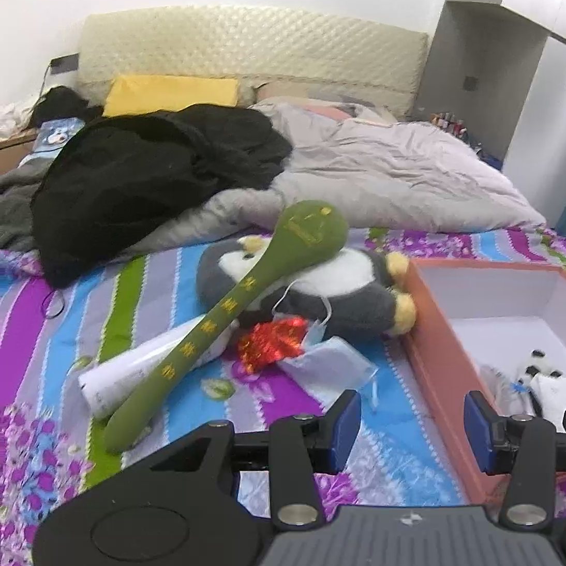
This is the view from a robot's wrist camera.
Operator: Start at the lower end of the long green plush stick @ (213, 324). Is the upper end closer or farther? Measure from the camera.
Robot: farther
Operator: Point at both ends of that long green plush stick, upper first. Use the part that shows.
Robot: (336, 209) and (106, 450)
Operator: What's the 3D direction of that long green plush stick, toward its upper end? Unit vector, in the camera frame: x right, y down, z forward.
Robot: [0.66, -0.64, 0.38]
